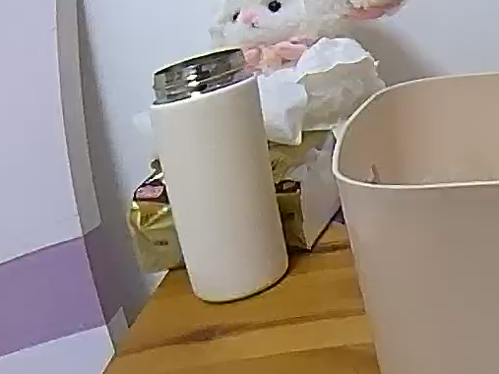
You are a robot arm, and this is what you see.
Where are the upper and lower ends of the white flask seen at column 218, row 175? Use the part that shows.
column 194, row 56 and column 248, row 294

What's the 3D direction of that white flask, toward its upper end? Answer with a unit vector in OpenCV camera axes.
x=-0.24, y=-0.92, z=-0.30

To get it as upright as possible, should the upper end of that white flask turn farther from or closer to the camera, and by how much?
Turn it 1 degree farther from the camera

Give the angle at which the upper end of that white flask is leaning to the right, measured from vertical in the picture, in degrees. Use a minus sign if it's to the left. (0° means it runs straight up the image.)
-13

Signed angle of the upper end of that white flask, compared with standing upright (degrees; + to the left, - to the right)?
1

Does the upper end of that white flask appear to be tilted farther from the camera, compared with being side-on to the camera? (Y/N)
N

